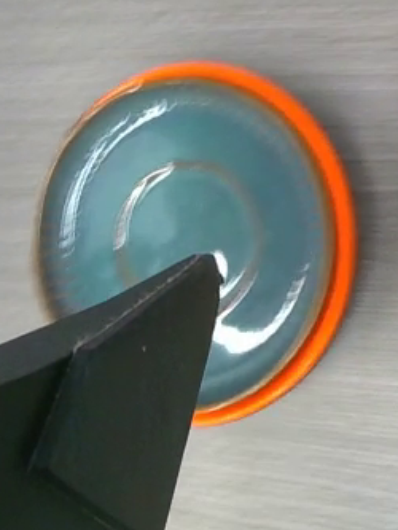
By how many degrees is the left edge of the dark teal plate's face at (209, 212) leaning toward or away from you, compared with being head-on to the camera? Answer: away by 30 degrees
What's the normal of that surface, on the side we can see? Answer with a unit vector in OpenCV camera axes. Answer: (-0.51, -0.01, -0.86)
